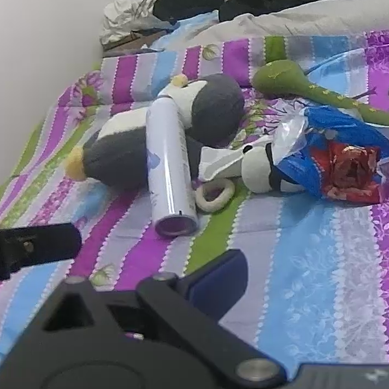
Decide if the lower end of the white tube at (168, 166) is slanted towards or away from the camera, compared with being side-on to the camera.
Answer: Towards the camera.
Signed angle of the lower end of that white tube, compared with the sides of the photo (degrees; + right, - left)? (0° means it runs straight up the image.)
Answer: 7
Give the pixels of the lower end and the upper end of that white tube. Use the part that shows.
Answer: (178, 236) and (162, 96)
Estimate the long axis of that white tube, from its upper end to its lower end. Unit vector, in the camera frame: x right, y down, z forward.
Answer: (0.15, 0.83, -0.54)
